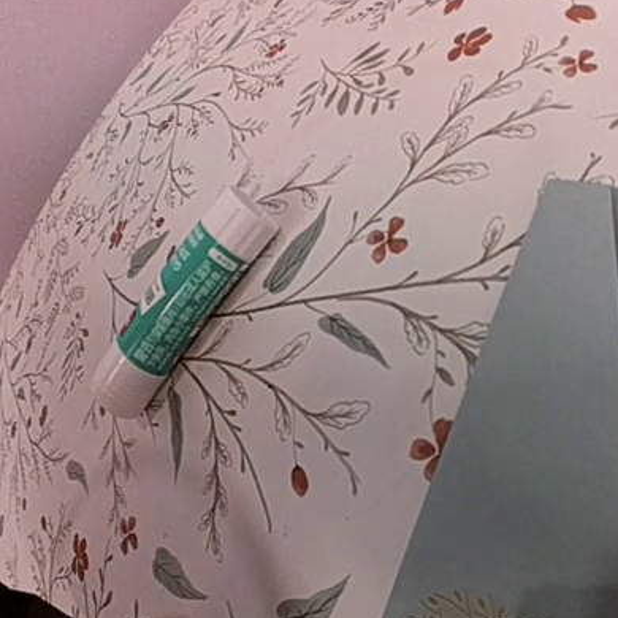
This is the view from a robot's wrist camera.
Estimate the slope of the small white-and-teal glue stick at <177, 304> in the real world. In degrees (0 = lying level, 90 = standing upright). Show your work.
Ends: lower <104, 406>; upper <259, 208>
Axis, upper to lower (right, down, forward): x=-0.67, y=0.72, z=0.19
Up: x=-0.65, y=-0.39, z=-0.65
Result: 2 degrees
